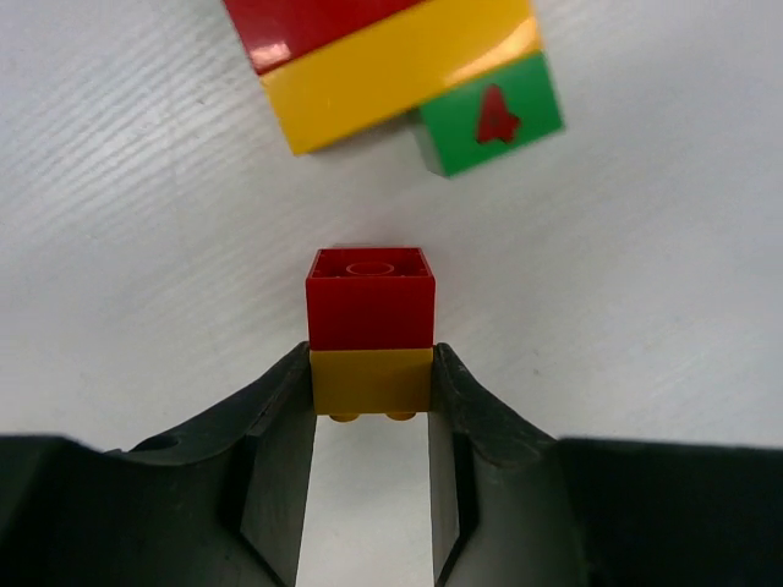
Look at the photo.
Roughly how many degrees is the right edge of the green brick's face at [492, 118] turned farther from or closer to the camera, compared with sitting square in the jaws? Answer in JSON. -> {"direction": "farther", "degrees": 5}
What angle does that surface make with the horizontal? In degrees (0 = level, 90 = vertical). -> 1 deg
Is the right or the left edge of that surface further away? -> the right edge
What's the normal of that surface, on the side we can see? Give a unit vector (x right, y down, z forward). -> (0.09, 0.32, -0.94)
